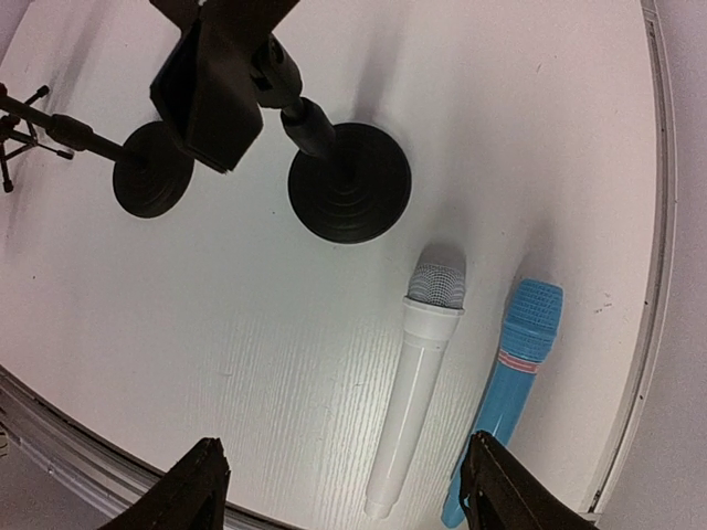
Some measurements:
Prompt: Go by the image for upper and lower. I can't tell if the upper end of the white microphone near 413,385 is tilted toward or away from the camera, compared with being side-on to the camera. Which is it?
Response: Toward.

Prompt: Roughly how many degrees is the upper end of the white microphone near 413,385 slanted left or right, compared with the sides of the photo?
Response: 14° right.

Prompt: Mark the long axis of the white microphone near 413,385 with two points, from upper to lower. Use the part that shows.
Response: 443,250 and 375,519

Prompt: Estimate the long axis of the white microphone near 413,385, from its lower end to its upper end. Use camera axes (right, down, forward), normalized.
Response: [0.18, -0.98, -0.08]

